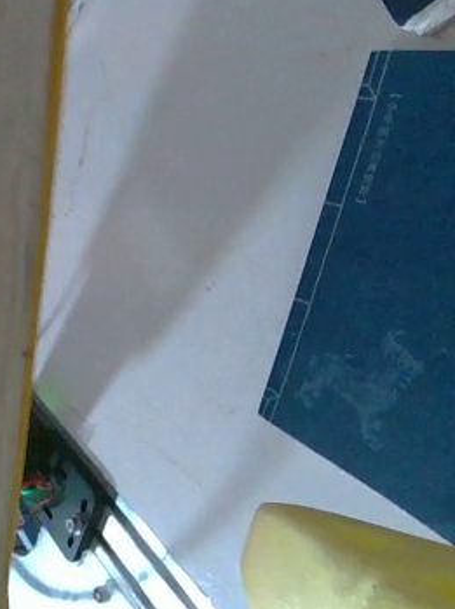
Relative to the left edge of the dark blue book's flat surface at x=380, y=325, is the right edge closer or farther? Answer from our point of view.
Closer
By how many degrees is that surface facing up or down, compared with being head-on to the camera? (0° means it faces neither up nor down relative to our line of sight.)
0 deg
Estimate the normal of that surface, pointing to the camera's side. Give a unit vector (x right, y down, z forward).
(-0.74, -0.02, -0.67)
